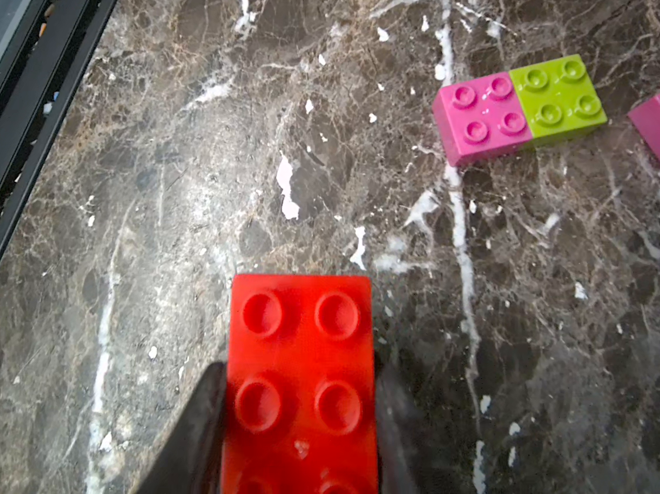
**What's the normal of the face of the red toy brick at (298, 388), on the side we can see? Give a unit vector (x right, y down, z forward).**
x=0.05, y=-0.07, z=-1.00

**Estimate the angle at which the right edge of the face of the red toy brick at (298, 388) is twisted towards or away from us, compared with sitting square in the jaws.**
Towards us by 2 deg

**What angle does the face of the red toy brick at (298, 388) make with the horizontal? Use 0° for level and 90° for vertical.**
6 deg

